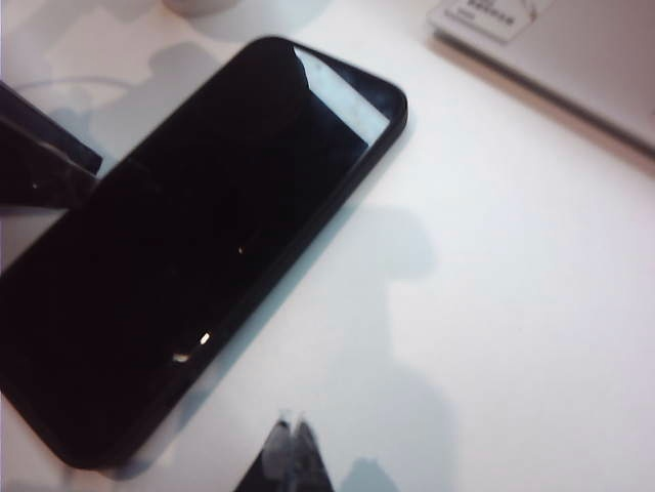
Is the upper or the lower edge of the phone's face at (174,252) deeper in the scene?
Upper
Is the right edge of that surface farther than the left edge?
Nope
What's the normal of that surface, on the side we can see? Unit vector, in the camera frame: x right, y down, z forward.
(-0.15, -0.45, -0.88)
